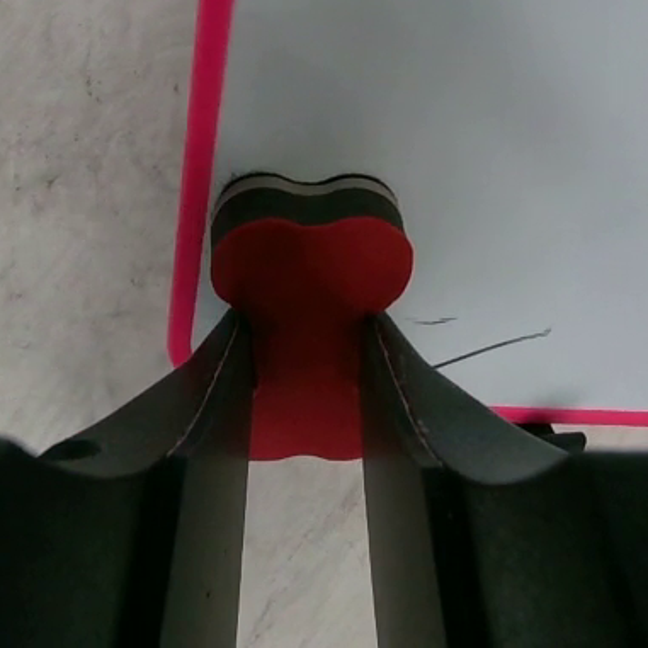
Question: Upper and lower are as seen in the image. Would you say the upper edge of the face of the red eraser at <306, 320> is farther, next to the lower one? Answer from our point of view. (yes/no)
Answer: No.

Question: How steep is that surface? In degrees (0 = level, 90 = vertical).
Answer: 28°.

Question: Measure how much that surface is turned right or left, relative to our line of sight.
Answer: Right by 4°.

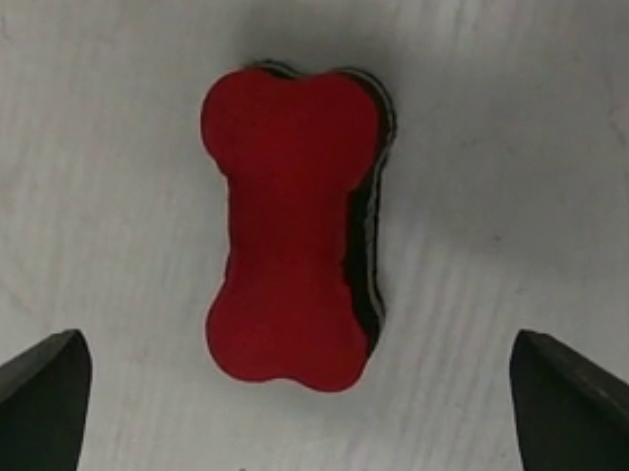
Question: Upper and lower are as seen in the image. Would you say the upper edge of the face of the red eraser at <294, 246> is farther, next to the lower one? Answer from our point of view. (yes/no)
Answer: No.

